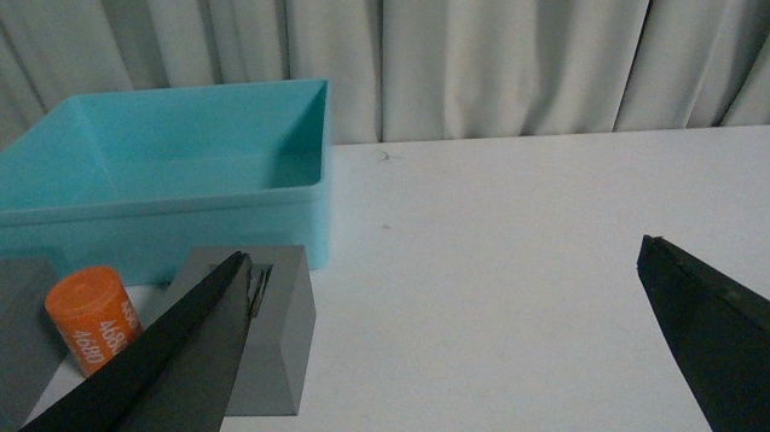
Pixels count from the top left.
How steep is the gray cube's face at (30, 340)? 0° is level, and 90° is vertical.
90°
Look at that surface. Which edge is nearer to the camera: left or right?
left
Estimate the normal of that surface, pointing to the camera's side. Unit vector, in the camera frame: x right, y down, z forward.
[1.00, -0.03, -0.01]
